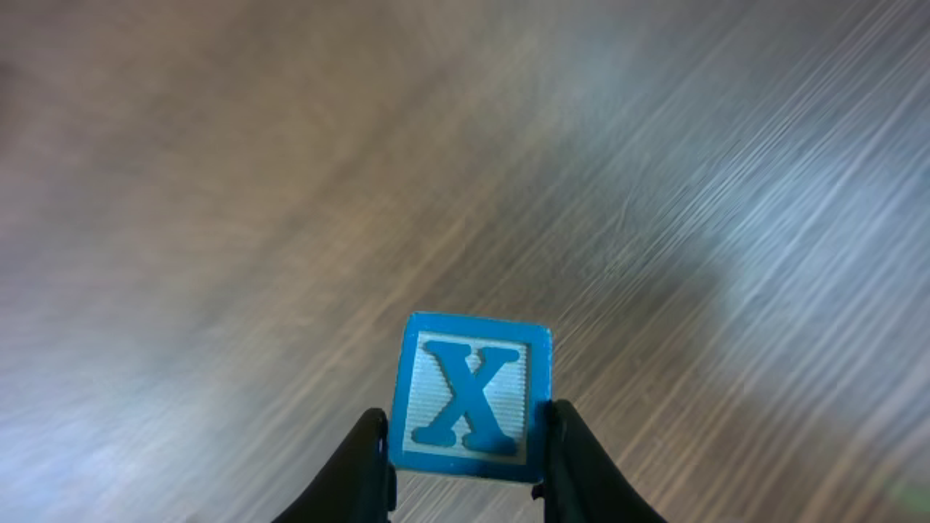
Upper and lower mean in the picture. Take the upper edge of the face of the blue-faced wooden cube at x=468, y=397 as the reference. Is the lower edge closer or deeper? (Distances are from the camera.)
Closer.
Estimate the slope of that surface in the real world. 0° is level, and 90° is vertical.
30°.
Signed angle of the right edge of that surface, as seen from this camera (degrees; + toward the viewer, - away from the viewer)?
2
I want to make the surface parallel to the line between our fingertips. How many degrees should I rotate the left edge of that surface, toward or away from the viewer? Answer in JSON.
{"turn": "toward", "degrees": 2}
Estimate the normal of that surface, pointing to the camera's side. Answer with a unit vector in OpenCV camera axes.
[-0.04, -0.42, -0.91]
